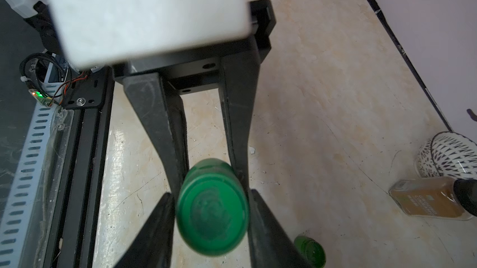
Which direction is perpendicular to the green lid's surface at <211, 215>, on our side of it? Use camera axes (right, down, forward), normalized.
[0.13, 0.03, -0.99]
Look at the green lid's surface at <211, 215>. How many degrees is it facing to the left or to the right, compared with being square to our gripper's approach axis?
1° left
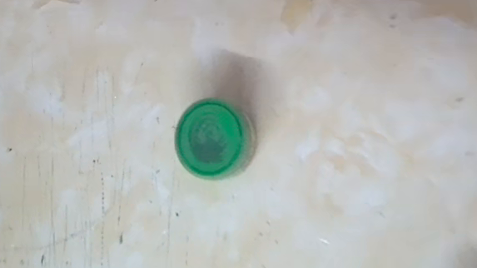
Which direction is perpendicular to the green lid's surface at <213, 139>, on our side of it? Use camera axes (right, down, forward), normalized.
[-0.17, -0.04, -0.99]
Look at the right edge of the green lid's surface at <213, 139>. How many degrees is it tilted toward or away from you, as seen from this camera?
12° toward
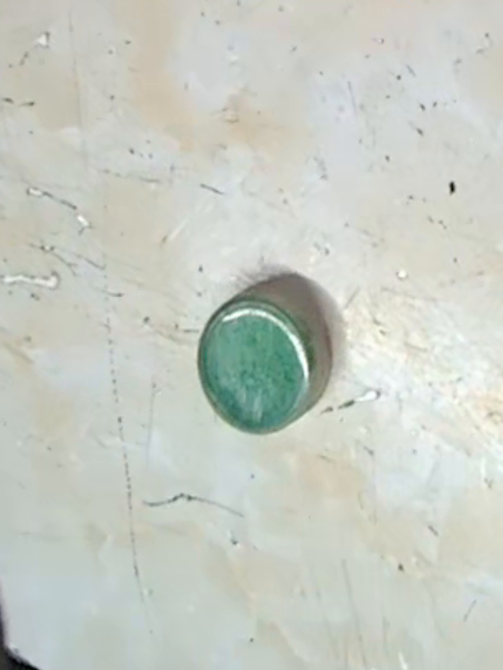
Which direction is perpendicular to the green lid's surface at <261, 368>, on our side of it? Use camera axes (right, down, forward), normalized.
[-0.45, 0.23, -0.86]
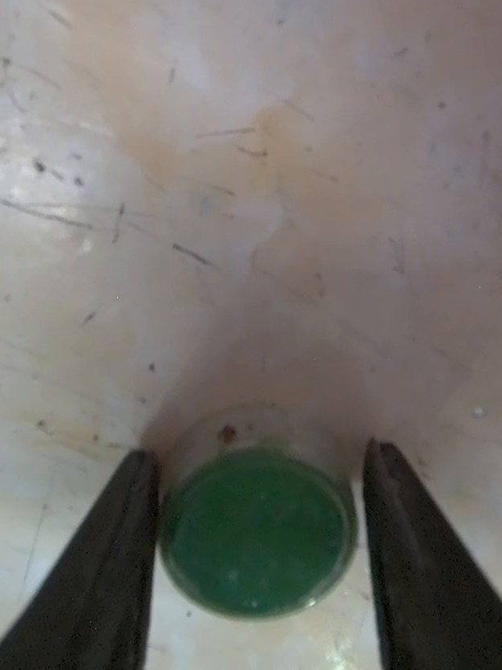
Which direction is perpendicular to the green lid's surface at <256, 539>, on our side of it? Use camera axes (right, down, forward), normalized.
[0.02, 0.45, -0.90]
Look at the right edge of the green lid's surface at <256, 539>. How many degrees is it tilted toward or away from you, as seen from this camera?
2° away
